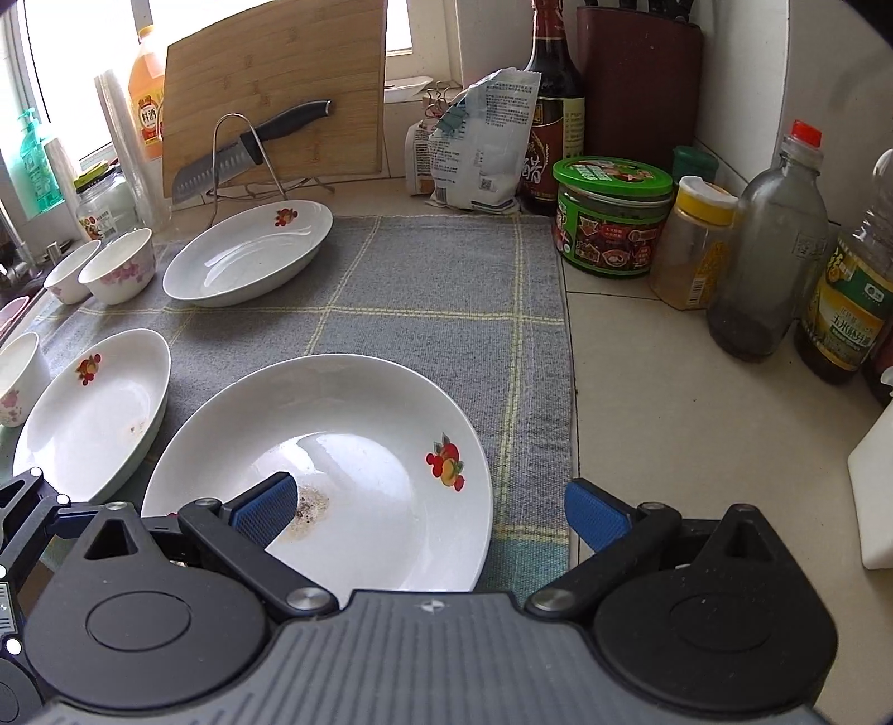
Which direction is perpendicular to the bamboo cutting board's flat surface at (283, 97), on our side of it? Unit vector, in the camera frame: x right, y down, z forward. x=-0.25, y=0.39, z=-0.89
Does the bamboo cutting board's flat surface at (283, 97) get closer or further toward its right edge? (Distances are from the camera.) Closer.
